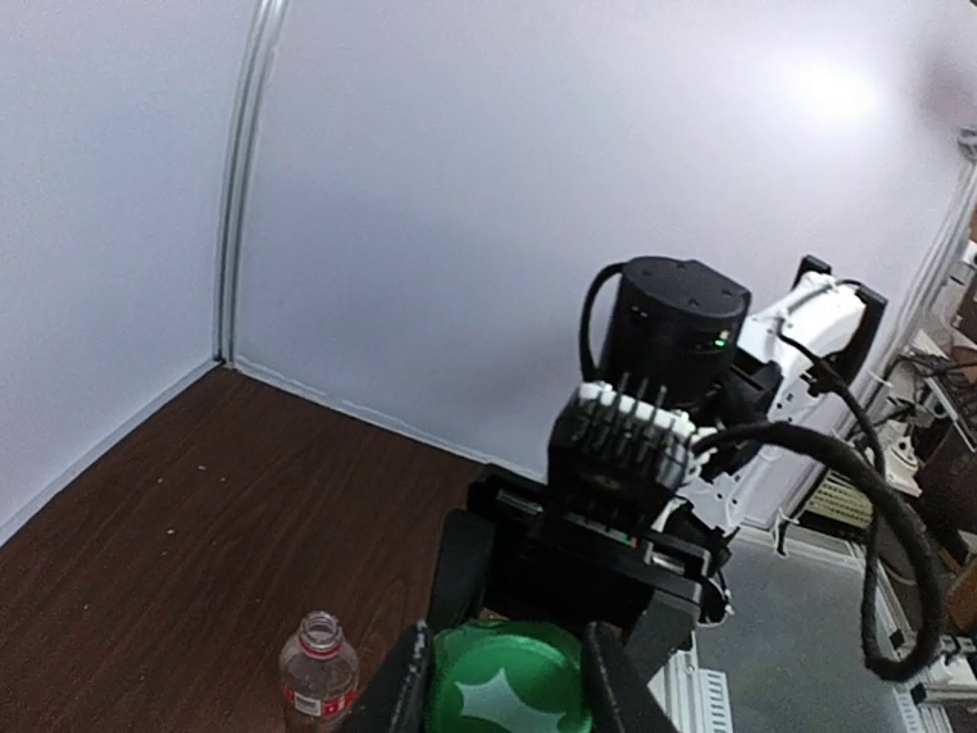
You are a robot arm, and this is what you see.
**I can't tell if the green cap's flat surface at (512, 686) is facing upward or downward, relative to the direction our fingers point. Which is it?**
upward

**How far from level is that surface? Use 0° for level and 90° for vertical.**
47 deg

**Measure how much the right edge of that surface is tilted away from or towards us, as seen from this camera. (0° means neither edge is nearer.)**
1 deg towards us

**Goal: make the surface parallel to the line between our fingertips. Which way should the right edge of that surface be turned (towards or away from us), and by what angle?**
turn it 2 deg away from us

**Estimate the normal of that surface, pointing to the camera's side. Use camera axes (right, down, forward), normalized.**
(-0.06, -0.31, -0.95)

